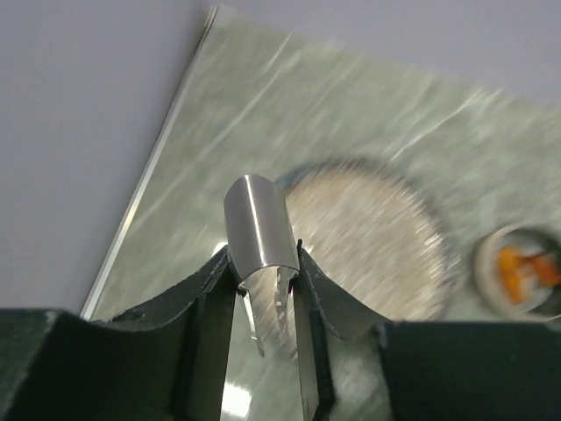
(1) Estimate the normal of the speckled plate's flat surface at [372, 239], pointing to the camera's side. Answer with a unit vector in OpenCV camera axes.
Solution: (0.00, -0.24, -0.97)
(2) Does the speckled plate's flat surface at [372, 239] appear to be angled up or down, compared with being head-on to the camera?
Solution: Up.
